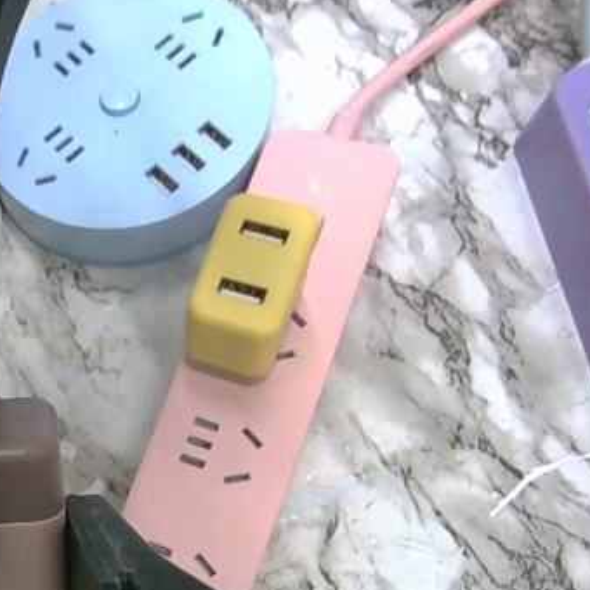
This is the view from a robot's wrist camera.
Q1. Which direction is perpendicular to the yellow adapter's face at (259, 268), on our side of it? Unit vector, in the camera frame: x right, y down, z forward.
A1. [0.10, -0.40, -0.91]

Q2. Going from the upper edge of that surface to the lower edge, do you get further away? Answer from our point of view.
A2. No

